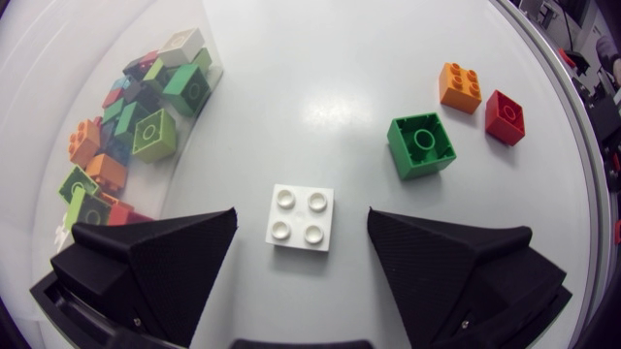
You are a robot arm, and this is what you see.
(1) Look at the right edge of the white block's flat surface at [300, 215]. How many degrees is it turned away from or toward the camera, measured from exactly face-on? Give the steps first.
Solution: Normal (right, down, forward): x=-0.06, y=-0.34, z=-0.94
Result: Toward by 6°
